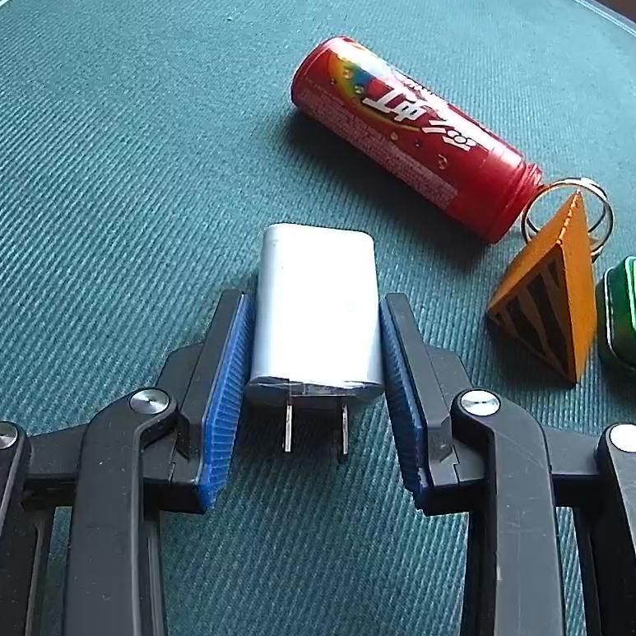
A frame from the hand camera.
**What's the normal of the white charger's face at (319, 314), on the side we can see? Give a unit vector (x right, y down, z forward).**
(0.11, -0.49, -0.86)

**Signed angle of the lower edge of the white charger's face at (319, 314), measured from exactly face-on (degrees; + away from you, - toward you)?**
-30

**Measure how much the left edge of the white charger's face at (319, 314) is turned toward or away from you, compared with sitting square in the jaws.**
5° toward

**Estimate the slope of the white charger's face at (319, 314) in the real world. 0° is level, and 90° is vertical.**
10°

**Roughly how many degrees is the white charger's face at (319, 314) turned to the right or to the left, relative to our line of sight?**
8° right

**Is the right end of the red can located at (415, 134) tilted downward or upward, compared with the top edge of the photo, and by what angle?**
36° down

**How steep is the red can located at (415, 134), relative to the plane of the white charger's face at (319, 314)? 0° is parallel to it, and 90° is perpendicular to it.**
10°

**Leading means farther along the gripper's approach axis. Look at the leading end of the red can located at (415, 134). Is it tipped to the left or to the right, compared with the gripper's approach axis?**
Left

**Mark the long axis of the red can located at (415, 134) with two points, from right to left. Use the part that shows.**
(521, 215) and (305, 56)

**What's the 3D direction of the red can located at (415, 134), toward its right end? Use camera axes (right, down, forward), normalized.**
(0.76, 0.64, -0.06)

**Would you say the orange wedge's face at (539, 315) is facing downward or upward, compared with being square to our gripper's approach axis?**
Down

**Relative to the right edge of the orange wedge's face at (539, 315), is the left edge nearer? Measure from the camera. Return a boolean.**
False

